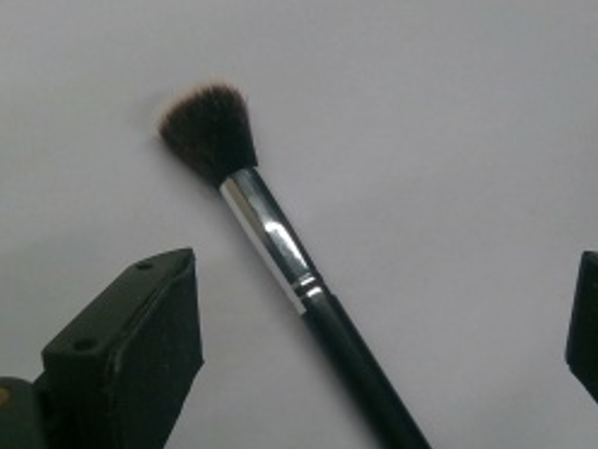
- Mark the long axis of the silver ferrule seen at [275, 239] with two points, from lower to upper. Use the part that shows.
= [315, 304] and [233, 173]
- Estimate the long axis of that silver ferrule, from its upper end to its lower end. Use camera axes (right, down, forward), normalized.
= (0.52, 0.81, -0.26)
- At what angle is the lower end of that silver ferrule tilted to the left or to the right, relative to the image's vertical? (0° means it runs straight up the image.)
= right by 32 degrees
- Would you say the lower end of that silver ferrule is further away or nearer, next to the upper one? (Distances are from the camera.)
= nearer
